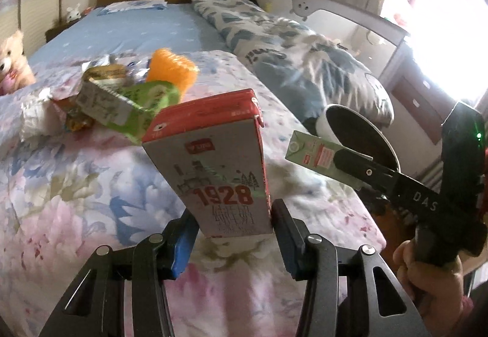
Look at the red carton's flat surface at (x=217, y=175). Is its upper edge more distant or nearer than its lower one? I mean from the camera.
nearer

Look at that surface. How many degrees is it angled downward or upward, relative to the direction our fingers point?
downward by 24 degrees

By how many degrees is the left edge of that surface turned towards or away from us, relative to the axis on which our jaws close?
0 degrees

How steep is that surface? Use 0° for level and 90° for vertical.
80 degrees

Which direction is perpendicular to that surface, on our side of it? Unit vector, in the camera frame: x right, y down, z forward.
(0.04, 0.69, -0.73)

